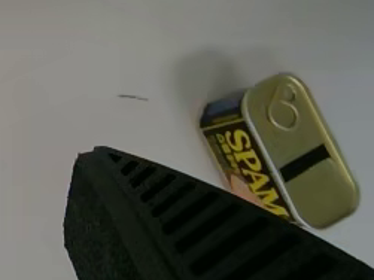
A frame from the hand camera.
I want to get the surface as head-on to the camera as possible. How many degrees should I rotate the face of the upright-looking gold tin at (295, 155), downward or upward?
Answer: turn it 8° downward
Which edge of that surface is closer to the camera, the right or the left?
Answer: the left edge
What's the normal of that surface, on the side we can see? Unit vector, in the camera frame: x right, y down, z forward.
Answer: (0.56, -0.12, -0.82)
